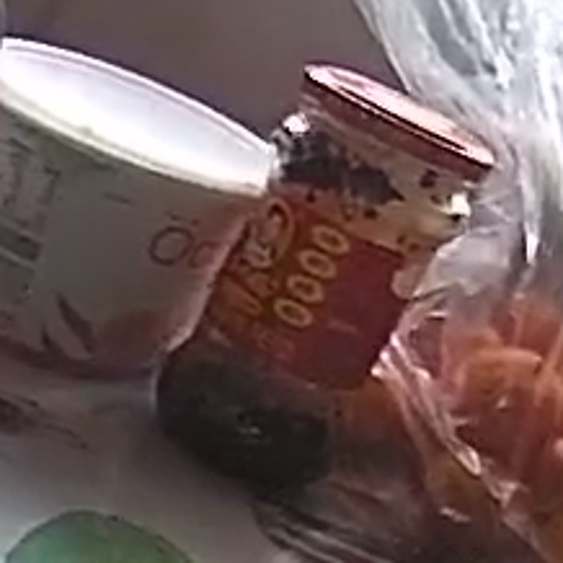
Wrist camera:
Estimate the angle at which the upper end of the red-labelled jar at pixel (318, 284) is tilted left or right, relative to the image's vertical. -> 27 deg right
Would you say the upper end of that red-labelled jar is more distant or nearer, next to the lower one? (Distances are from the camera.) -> Nearer
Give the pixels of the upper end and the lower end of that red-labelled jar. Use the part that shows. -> (413, 98) and (223, 471)
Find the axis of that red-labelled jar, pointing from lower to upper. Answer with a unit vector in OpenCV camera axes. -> (0.43, -0.86, -0.27)
